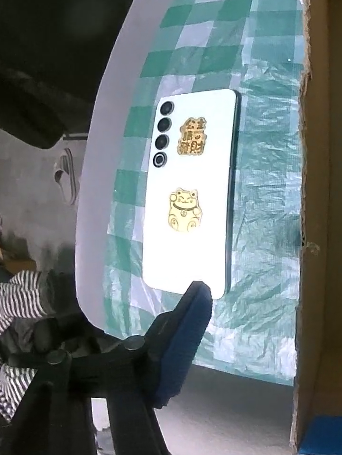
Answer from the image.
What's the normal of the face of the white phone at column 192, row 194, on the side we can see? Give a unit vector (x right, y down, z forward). x=-0.53, y=0.01, z=-0.85
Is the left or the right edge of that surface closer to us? Right.
